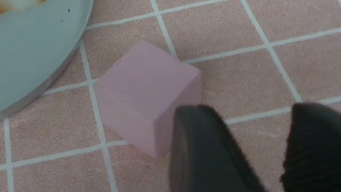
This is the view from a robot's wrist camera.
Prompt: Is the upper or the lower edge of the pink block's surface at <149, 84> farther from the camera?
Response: the upper edge

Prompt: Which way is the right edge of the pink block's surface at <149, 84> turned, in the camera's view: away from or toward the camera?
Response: toward the camera

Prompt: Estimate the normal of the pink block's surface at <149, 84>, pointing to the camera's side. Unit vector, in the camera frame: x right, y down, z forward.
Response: [-0.09, -0.55, -0.83]

